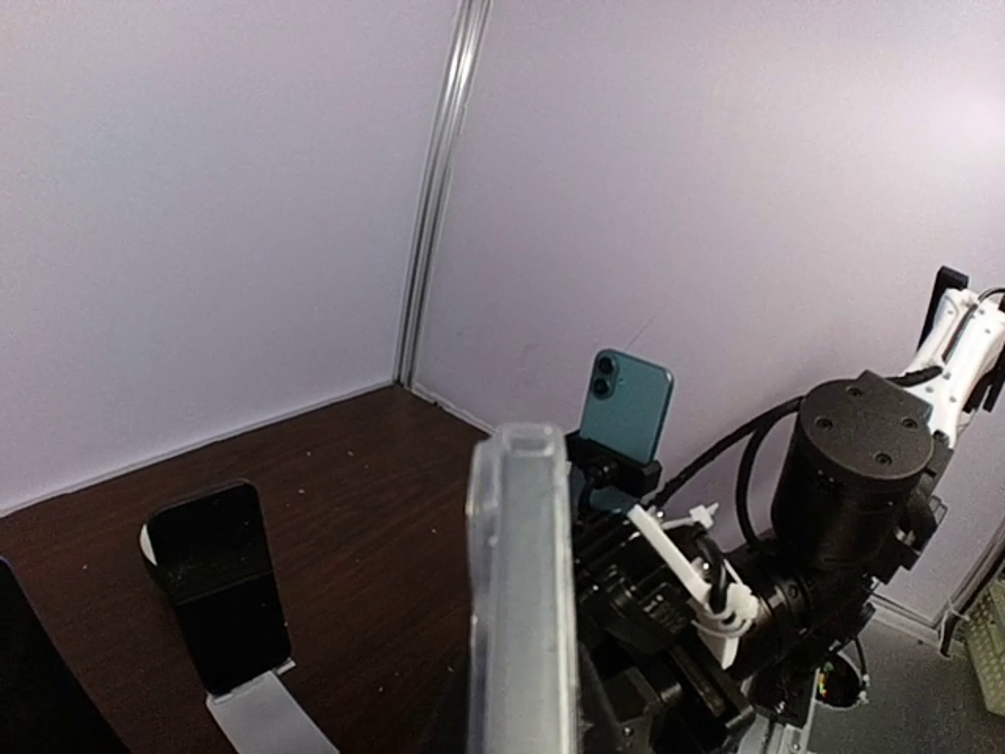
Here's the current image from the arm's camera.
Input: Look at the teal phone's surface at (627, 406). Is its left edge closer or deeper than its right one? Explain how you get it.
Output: Normal (right, down, forward): x=-0.66, y=0.13, z=-0.74
Result: deeper
